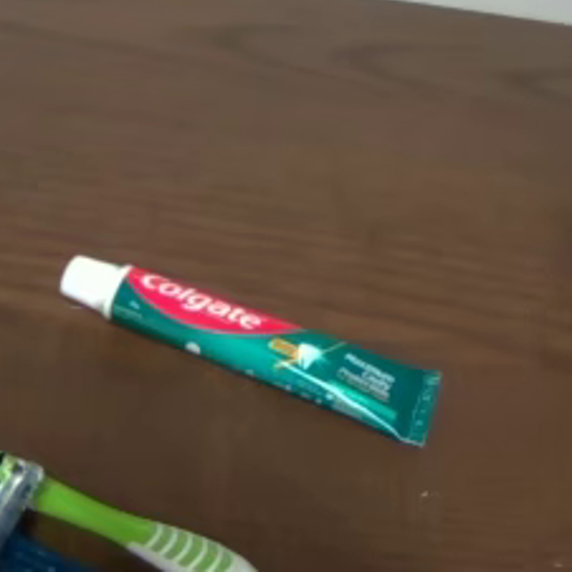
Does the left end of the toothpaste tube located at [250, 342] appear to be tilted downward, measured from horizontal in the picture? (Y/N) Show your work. Ends: left [64, 271]; right [433, 411]
Result: N
